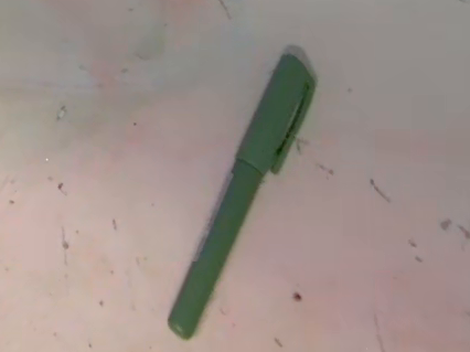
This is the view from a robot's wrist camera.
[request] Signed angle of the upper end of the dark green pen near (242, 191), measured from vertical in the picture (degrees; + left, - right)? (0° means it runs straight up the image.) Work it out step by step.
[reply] Ends: upper (307, 55); lower (174, 331)
Result: -26
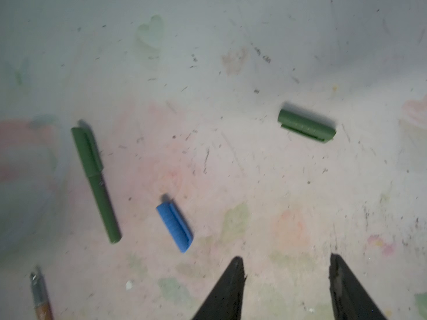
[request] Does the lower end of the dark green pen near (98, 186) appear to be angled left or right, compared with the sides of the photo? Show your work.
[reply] Ends: lower (116, 242); upper (79, 126)
Result: right
